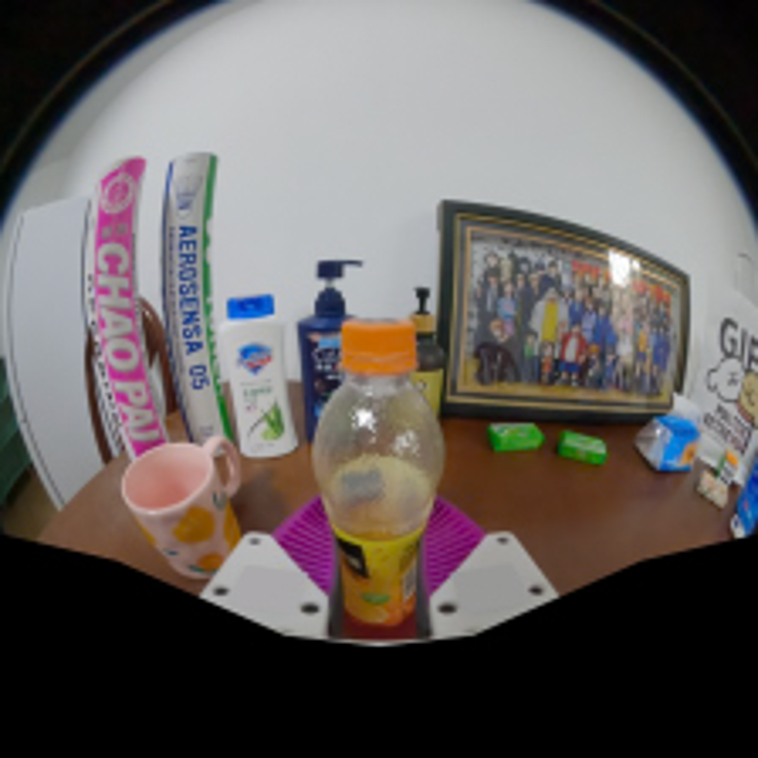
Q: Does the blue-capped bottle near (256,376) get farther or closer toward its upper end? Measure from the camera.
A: closer
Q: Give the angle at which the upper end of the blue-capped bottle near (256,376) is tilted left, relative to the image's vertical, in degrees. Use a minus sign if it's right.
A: 8
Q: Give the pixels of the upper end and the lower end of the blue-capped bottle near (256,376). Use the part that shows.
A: (248,297) and (270,455)
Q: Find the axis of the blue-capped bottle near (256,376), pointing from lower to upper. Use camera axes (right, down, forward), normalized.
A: [0.02, -0.93, -0.37]
